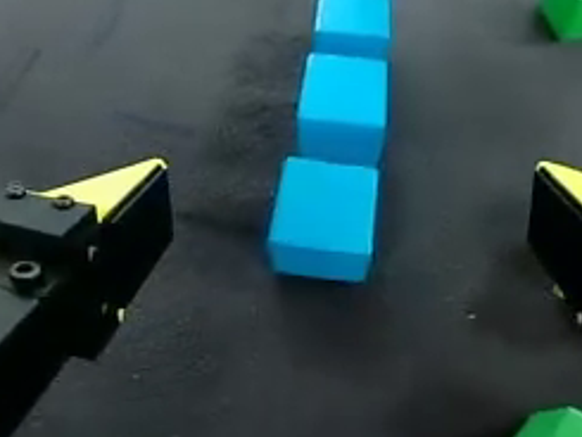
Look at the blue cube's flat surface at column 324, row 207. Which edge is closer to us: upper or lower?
The lower edge
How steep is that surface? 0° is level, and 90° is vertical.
1°
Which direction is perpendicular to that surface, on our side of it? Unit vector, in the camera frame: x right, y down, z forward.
(-0.03, -0.40, -0.92)
